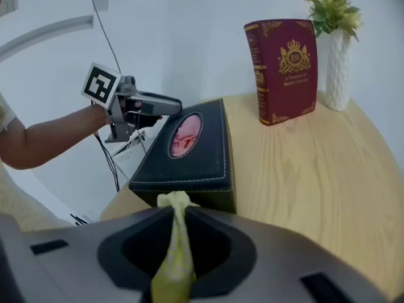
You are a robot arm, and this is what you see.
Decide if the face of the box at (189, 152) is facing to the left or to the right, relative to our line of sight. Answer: left
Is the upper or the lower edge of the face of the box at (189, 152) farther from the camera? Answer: upper
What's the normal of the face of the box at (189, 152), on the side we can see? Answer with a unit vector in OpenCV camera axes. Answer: x=-0.27, y=-0.71, z=-0.65
